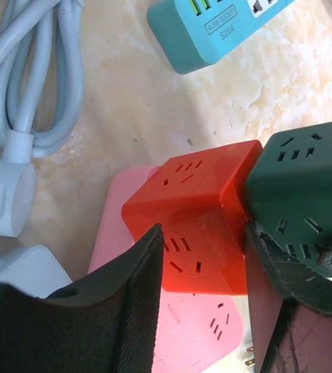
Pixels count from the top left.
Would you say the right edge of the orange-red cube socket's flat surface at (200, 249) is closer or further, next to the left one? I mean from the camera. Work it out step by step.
Normal (right, down, forward): (-0.51, 0.39, -0.77)
Result: closer
